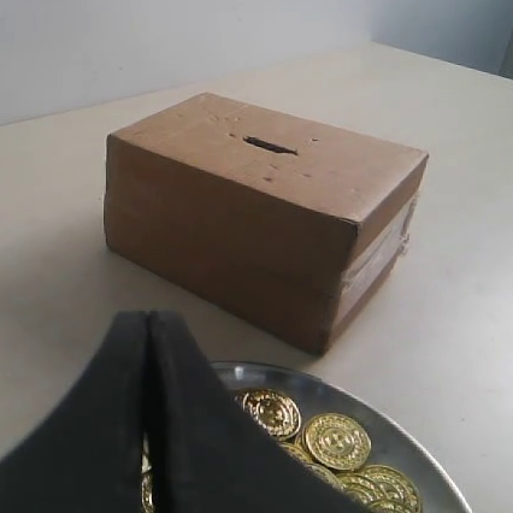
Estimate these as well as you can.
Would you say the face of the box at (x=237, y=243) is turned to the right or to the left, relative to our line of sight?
To the left.
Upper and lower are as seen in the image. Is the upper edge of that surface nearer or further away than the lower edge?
Nearer.
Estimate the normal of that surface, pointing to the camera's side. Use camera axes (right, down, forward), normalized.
[-0.50, 0.46, -0.73]
